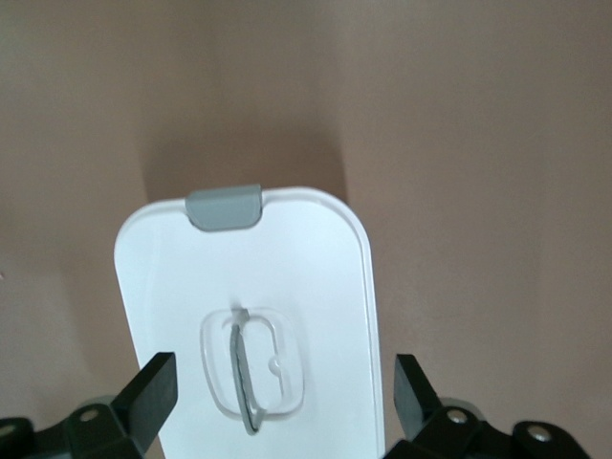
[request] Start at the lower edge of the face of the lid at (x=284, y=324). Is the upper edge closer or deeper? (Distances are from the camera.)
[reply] closer
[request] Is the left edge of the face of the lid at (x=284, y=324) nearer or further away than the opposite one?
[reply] further away
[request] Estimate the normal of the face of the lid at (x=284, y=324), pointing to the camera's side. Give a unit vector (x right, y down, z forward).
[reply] (-0.10, 0.28, -0.95)
